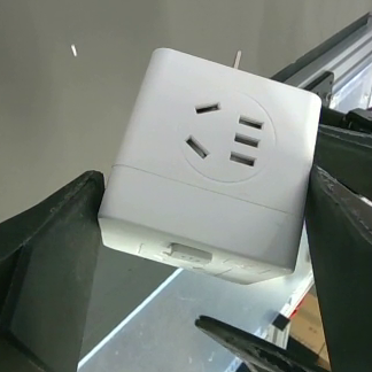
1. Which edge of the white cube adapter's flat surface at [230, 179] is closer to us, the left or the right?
Left.
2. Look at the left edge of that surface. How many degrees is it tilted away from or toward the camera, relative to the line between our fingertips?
Toward by 11 deg.
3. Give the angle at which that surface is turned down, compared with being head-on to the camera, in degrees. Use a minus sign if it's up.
-18
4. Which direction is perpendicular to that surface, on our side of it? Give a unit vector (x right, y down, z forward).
(0.15, -0.29, -0.95)
